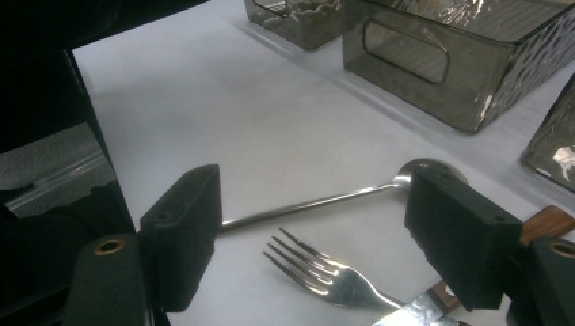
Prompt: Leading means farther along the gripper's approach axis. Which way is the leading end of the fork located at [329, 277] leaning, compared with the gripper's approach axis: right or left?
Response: Left

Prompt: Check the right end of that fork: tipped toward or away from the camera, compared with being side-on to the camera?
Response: Toward

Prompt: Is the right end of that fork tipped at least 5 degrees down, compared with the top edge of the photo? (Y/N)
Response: Y

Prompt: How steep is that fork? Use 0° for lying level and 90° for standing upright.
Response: 2 degrees

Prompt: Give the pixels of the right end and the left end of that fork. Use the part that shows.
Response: [399, 314] and [267, 244]

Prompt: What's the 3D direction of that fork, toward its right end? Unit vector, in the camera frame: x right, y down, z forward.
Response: x=0.84, y=0.30, z=-0.46

